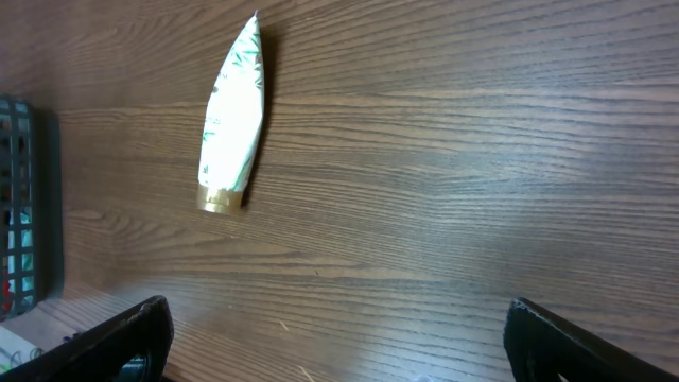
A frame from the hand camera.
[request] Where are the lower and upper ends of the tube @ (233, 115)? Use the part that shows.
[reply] (215, 212) and (253, 12)
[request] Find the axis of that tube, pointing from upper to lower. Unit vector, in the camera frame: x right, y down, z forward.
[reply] x=-0.22, y=0.97, z=0.11
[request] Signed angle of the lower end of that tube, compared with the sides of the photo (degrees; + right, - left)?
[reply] -11
